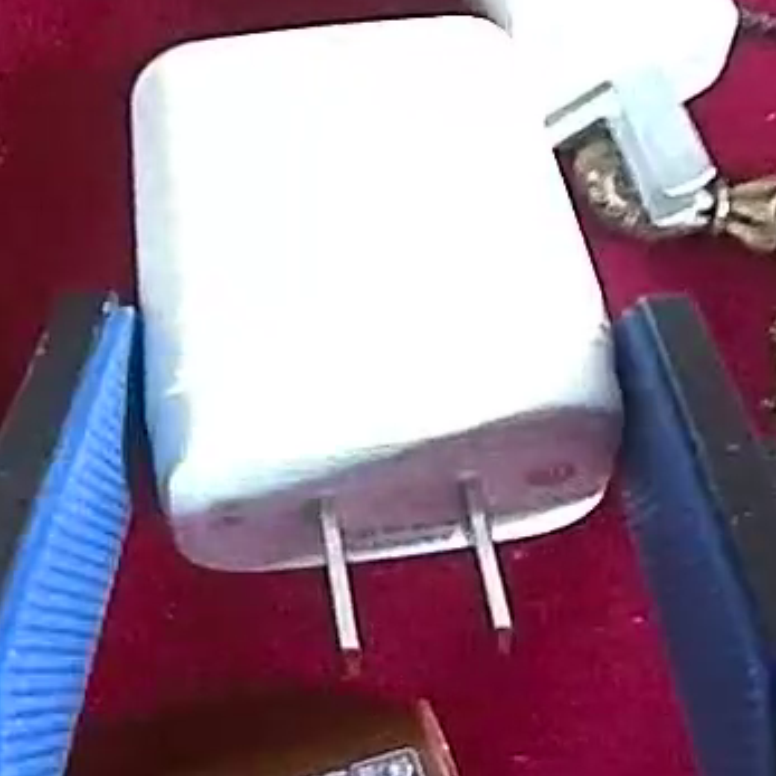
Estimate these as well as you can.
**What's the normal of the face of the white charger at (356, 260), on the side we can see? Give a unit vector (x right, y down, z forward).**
x=-0.05, y=-0.54, z=-0.84

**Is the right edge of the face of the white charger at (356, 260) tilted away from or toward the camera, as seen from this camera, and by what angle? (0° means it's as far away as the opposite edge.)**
Toward by 5 deg.

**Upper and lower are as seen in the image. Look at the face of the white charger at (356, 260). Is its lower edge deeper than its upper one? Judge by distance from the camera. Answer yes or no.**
No.

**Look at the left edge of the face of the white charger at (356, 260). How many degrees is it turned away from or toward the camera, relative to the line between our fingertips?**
Away by 3 deg.

